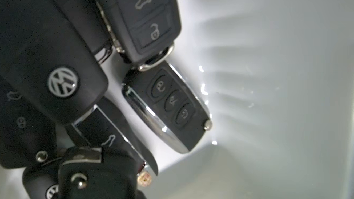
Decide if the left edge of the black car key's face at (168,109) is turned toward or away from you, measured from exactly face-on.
Toward
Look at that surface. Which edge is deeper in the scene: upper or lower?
Lower
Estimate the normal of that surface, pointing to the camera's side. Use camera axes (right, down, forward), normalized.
(0.47, 0.31, -0.83)
